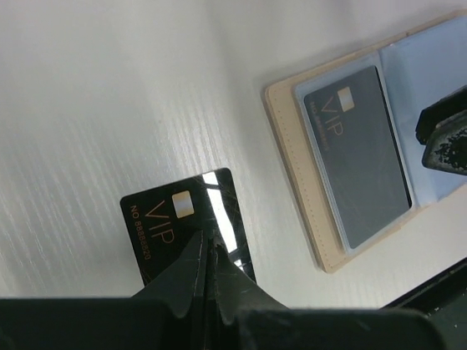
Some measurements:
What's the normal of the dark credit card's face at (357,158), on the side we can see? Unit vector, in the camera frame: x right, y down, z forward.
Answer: [0.45, 0.02, -0.89]
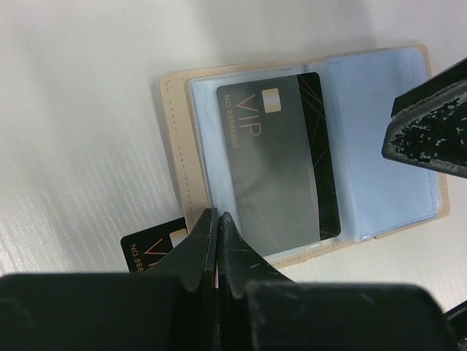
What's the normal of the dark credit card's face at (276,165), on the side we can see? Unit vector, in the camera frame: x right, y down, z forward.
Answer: [0.27, 0.04, -0.96]
